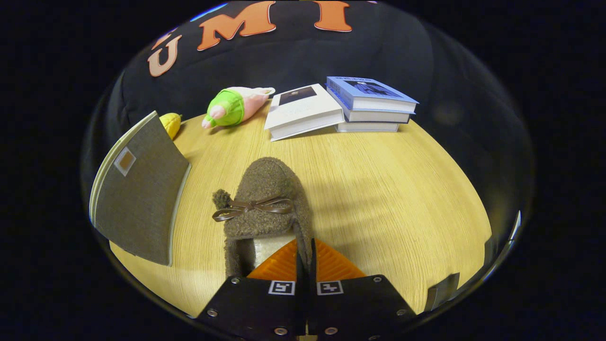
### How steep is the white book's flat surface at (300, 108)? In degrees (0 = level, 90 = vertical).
14°

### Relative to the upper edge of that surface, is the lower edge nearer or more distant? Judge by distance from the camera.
Nearer

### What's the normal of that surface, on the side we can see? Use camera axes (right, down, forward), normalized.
(-0.32, -0.60, -0.73)

